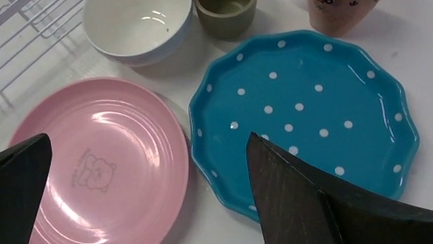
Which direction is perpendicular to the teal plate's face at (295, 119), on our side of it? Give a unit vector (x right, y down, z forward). x=-0.08, y=-0.33, z=-0.94
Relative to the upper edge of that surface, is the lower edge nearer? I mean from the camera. Yep
